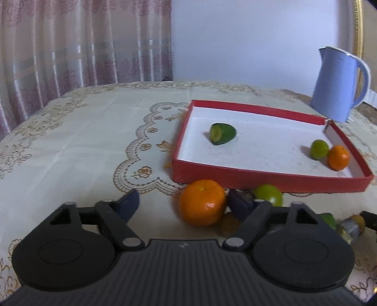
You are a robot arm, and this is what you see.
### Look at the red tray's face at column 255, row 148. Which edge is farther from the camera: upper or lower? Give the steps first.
Normal (right, down, forward): [0.03, -0.78, -0.62]
Result: the upper edge

